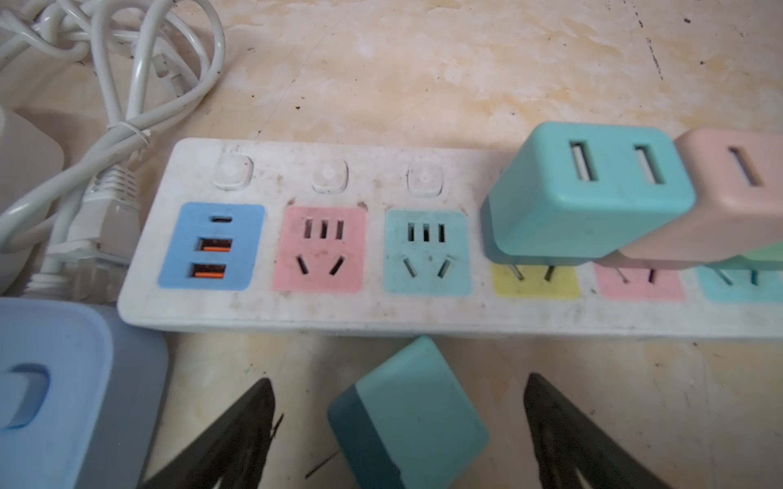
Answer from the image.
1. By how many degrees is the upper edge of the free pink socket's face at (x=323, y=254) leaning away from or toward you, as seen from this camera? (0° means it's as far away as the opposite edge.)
19 deg away
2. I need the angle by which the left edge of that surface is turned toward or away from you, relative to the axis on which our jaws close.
2 deg toward
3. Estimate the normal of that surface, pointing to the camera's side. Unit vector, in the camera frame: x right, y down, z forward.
[0.02, -0.35, -0.94]
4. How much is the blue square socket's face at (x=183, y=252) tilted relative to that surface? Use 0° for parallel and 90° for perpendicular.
1 deg
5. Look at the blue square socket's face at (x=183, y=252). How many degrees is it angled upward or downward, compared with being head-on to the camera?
24 deg up
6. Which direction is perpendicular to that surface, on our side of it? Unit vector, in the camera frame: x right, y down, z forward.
[0.03, -0.36, -0.93]
